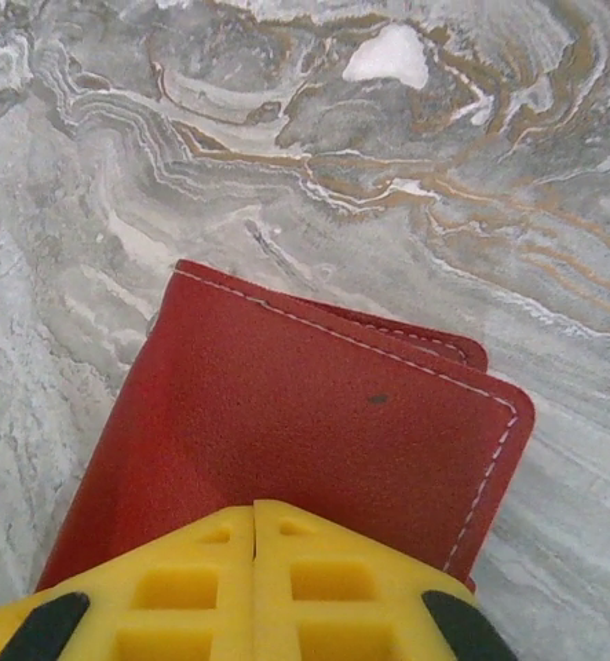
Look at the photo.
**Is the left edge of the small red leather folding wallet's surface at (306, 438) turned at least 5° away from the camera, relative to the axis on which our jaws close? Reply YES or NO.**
YES

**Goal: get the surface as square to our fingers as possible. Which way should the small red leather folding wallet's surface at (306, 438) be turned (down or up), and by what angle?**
Turn it 32° down

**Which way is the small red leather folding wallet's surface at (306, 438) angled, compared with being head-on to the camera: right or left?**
Left

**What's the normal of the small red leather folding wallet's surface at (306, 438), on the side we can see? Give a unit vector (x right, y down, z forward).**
[-0.36, -0.09, -0.93]

